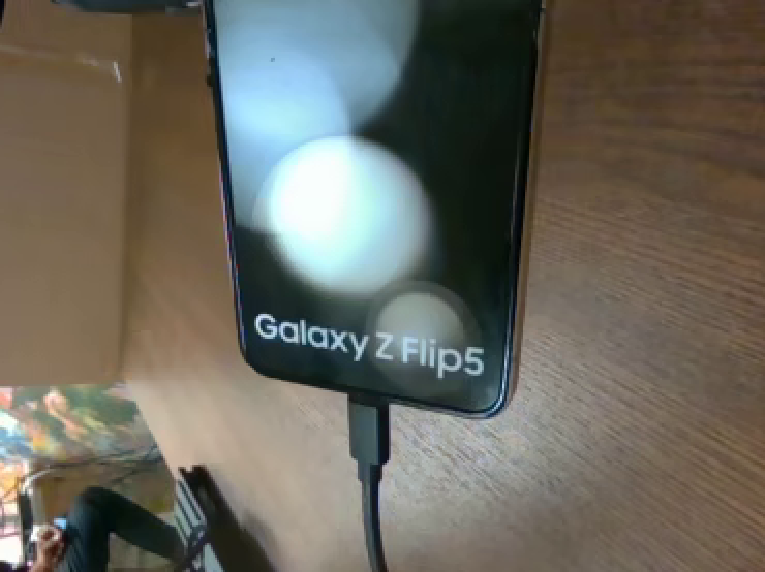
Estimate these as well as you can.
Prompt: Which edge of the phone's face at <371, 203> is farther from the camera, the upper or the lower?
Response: Lower

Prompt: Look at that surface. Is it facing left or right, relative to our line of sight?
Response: Left

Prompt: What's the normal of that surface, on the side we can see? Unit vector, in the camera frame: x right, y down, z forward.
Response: x=-0.36, y=0.31, z=-0.88

